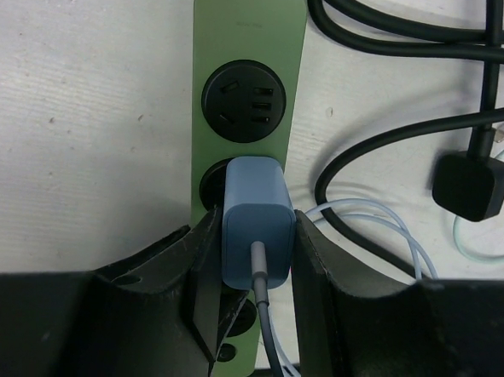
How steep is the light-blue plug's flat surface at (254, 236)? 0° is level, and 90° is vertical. 11°
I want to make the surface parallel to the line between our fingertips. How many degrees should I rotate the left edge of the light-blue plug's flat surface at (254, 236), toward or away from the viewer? turn it toward the viewer by 2°
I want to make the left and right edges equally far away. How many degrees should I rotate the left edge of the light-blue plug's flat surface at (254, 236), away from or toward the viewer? turn it toward the viewer by 3°
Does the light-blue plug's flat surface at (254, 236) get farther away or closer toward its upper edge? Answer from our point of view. closer
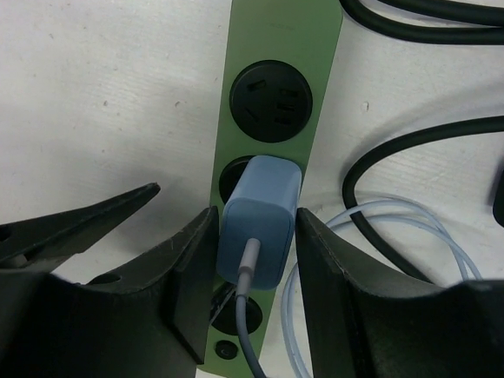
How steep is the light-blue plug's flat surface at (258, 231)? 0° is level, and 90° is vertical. 6°
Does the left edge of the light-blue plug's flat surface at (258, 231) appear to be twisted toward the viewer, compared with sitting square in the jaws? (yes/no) no
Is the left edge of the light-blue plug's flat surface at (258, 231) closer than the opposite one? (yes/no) no
